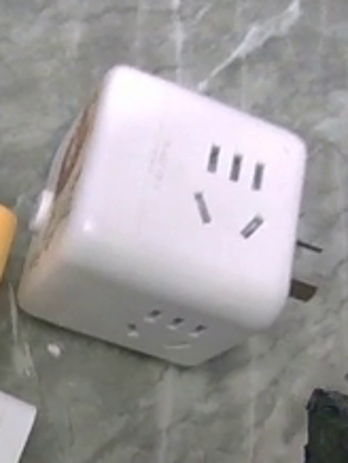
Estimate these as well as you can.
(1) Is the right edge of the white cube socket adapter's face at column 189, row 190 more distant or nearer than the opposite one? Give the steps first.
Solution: Normal (right, down, forward): x=0.39, y=-0.35, z=-0.85
Result: More distant.
